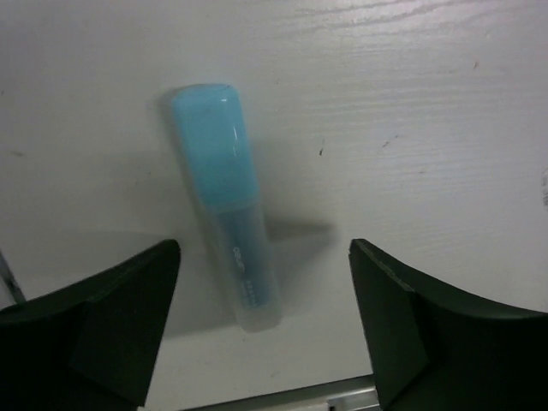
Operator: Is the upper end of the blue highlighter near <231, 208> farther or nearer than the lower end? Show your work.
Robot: Ends: upper <199, 84>; lower <263, 330>
Axis, lower to upper (right, down, forward): (-0.15, -0.83, -0.53)
Result: Nearer
